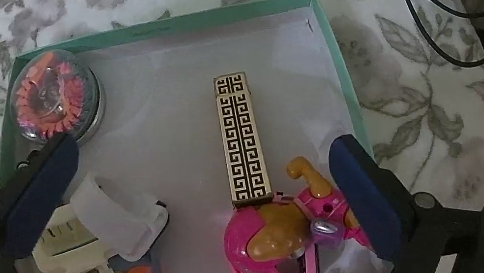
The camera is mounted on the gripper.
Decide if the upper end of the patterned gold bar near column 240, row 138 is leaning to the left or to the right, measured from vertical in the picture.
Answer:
To the left.
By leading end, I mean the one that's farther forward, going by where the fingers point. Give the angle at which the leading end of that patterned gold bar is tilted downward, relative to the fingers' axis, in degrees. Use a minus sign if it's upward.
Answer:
-31
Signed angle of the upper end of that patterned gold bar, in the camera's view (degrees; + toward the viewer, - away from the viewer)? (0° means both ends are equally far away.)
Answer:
-26
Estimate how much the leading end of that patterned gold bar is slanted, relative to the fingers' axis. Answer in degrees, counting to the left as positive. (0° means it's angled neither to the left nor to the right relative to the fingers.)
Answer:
7
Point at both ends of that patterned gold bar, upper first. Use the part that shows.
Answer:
column 227, row 73 and column 252, row 203
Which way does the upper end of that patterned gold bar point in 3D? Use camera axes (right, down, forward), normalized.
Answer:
(-0.18, -0.89, 0.43)
